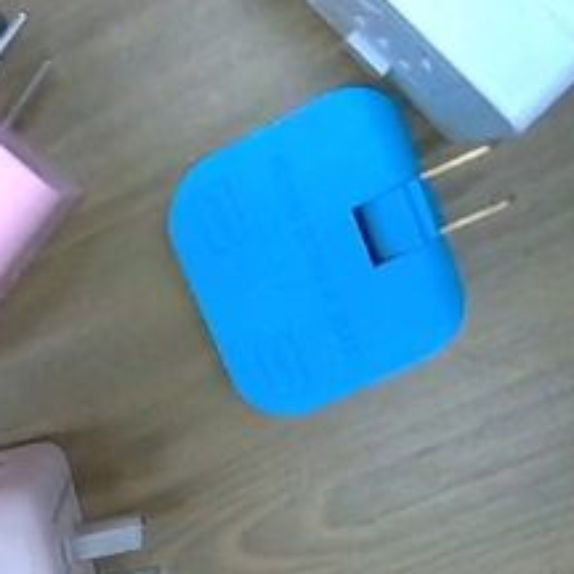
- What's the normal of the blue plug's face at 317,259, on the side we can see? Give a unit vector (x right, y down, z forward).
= x=0.10, y=0.08, z=-0.99
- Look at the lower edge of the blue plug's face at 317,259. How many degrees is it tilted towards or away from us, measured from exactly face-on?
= 4 deg away
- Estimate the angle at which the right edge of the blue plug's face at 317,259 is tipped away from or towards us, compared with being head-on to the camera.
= 7 deg away
